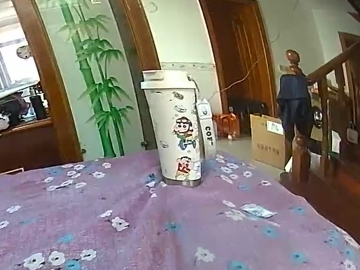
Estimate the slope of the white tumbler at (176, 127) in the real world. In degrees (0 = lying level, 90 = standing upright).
88 degrees
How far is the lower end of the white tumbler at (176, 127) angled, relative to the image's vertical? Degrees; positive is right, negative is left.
10
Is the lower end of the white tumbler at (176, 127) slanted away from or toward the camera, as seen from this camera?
Away
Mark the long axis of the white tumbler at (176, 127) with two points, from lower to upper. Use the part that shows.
(184, 186) and (163, 69)
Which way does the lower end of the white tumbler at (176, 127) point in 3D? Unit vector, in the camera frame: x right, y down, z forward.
x=0.08, y=0.98, z=0.19
